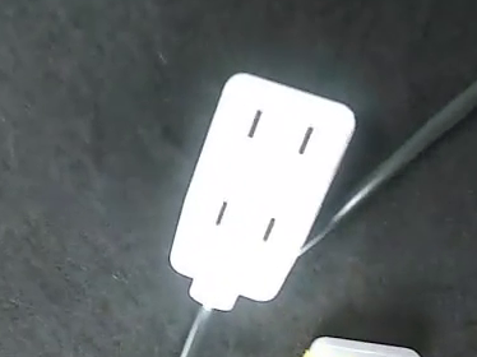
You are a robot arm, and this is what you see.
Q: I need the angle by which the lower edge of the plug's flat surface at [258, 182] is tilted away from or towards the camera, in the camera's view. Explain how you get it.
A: Normal (right, down, forward): (-0.02, 0.13, -0.99)
Result: 8° away
